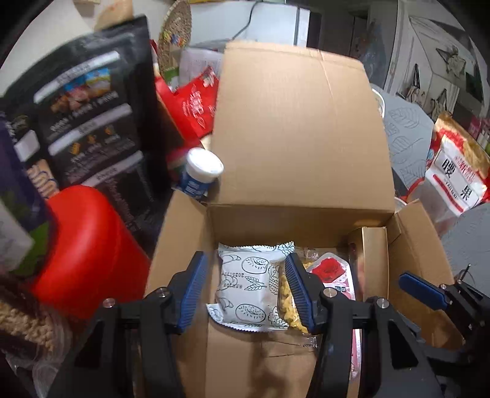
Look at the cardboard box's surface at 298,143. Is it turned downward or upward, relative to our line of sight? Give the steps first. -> Normal (right, down, forward): (0.03, -0.12, -0.99)
Result: up
